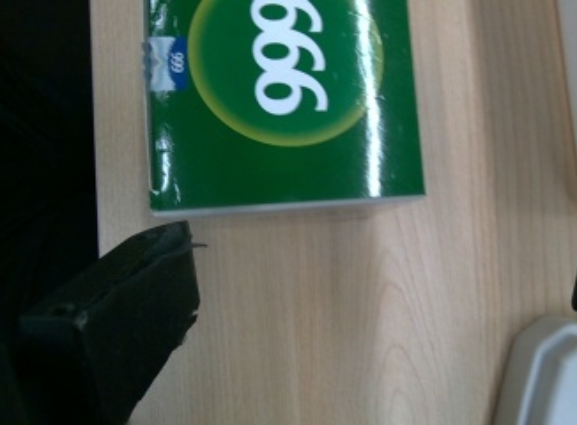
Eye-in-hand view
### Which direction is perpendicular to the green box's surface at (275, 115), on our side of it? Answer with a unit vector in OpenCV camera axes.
[0.01, -0.05, -1.00]

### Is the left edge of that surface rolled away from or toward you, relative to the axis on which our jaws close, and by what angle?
9 degrees toward.

